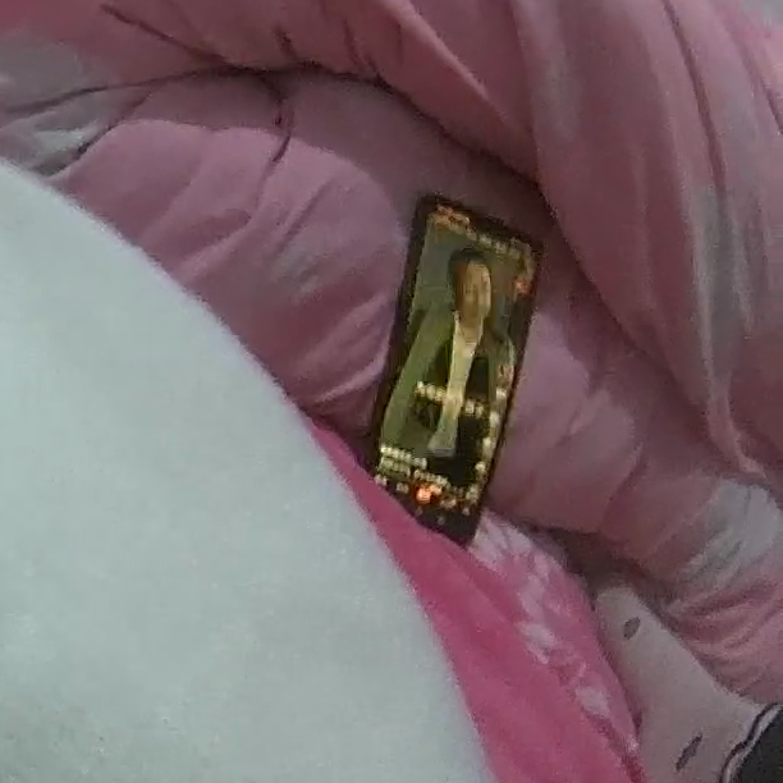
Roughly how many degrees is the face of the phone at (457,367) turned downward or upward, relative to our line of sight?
Downward by 4 degrees
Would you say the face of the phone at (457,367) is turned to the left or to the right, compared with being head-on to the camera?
To the right
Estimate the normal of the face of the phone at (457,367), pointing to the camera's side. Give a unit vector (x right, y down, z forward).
x=0.39, y=0.08, z=-0.92
